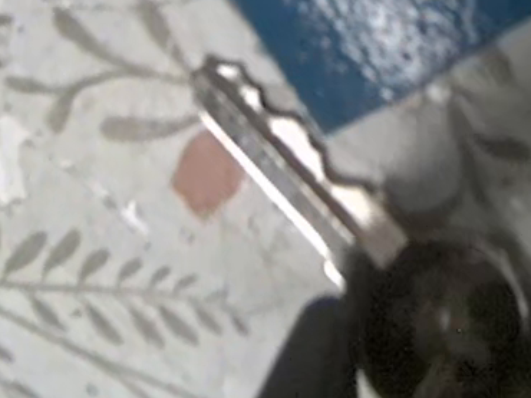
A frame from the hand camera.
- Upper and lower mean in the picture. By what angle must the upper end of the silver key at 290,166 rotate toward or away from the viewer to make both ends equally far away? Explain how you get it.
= Ends: upper 198,67; lower 385,269
Axis, lower to upper (right, down, forward): (-0.72, -0.70, -0.04)
Result: turn it away from the viewer by 2 deg
